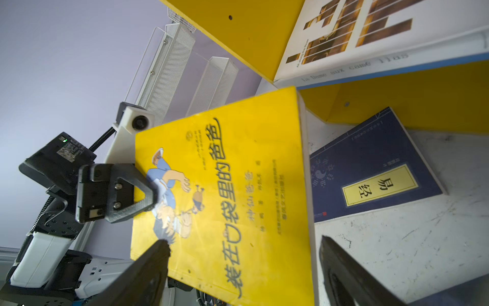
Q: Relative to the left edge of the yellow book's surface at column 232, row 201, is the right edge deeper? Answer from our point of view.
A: No.
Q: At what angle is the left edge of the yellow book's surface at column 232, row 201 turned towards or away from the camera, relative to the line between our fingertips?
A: 34° away from the camera.
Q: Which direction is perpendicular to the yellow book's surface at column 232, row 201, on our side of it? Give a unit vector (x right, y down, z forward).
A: [-0.54, -0.03, -0.84]
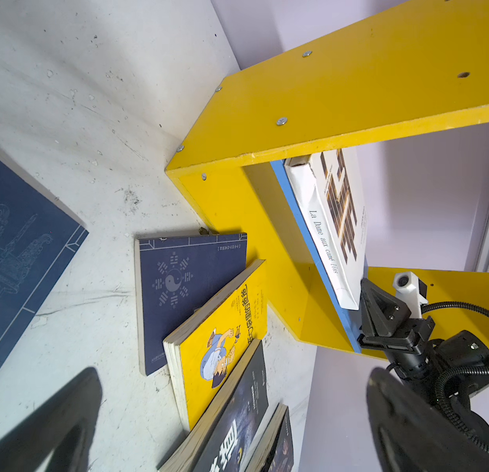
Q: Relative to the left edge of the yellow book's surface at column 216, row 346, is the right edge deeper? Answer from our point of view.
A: Yes.
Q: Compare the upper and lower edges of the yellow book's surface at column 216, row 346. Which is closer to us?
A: The upper edge.
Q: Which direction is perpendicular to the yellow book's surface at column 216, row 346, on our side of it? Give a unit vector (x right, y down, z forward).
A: [0.87, 0.19, -0.45]
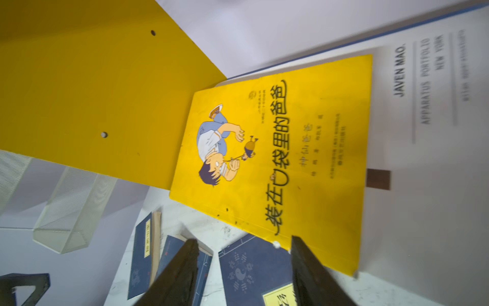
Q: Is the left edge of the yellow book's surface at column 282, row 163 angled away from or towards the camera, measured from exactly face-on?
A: Away from the camera.
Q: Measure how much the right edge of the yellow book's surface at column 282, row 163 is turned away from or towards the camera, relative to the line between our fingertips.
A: 36° towards the camera.
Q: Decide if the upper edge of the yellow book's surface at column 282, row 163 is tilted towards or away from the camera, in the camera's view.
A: Away from the camera.
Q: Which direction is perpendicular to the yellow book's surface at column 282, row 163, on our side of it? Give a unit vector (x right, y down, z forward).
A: [-0.57, -0.27, -0.77]
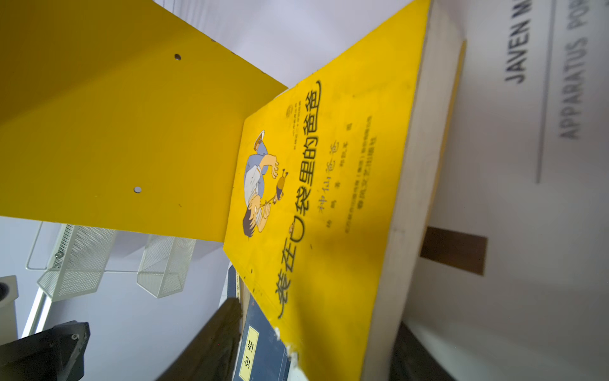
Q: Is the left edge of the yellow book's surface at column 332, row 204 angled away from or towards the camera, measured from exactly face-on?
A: Away from the camera.
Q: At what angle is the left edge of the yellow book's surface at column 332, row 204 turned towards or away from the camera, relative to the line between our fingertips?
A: 58° away from the camera.
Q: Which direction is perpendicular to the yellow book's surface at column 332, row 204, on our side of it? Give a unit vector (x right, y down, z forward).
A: [-0.84, -0.17, -0.52]
